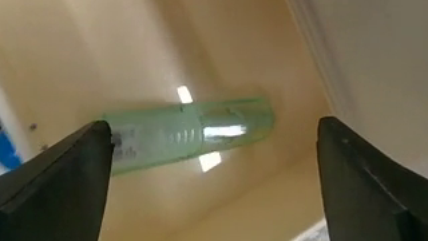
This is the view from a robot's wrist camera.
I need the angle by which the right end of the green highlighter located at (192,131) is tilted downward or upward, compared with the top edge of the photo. Upward by 11°.
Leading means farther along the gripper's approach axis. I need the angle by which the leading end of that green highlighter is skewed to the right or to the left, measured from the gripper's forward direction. To the right by 69°.
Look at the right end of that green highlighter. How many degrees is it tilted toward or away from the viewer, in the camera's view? Away from the viewer by 18°.
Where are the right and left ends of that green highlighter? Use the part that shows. (275,114) and (106,147)
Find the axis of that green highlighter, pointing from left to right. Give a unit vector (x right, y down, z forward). [0.92, -0.17, 0.35]
